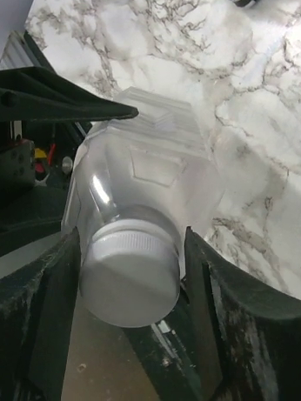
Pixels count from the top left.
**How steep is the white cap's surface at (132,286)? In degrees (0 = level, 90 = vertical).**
47°

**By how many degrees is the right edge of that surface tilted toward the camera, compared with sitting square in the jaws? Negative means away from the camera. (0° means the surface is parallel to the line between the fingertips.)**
0

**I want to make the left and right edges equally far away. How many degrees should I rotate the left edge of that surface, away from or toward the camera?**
Turn it 3° toward the camera

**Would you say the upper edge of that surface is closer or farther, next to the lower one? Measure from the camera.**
Closer

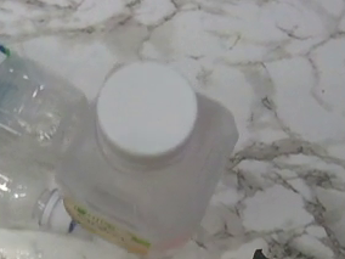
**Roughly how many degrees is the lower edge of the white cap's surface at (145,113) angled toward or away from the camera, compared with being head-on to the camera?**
21° toward the camera

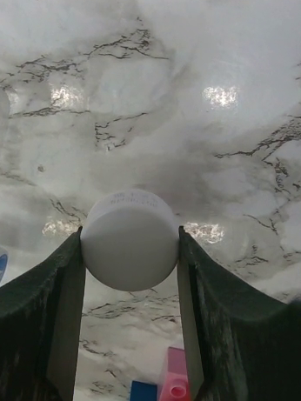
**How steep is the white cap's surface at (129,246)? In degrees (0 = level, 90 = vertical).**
9°

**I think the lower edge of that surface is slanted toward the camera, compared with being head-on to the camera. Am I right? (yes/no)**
No

